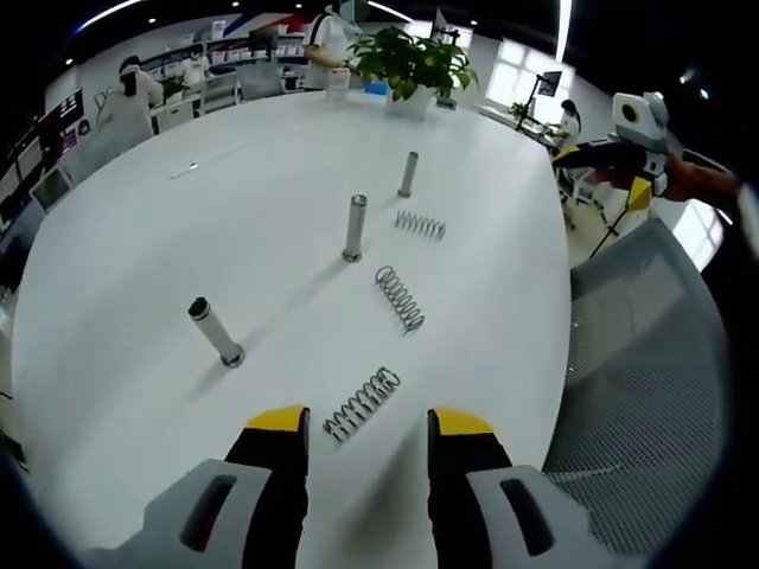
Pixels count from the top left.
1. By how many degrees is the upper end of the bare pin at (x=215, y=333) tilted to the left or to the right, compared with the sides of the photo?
To the left by 36°.
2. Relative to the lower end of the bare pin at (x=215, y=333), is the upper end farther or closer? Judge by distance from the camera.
Closer.
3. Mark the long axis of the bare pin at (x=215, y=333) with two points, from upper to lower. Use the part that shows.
(x=193, y=301) and (x=239, y=364)
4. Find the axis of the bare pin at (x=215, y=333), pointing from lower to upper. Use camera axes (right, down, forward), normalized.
[0.18, -0.62, -0.76]
